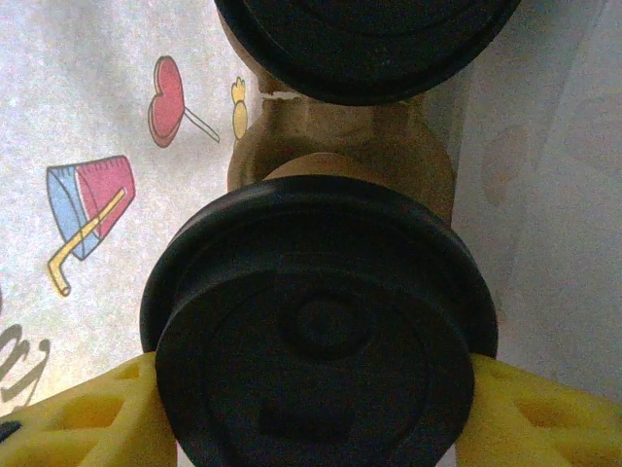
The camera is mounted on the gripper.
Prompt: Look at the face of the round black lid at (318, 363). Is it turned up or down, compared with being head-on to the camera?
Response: Down

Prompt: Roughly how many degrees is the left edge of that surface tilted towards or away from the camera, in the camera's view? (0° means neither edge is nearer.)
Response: Away by 1°

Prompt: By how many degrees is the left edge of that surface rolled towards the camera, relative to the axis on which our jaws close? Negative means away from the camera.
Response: -1

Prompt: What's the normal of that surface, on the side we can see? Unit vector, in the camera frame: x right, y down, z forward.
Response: (-0.03, 0.43, -0.90)

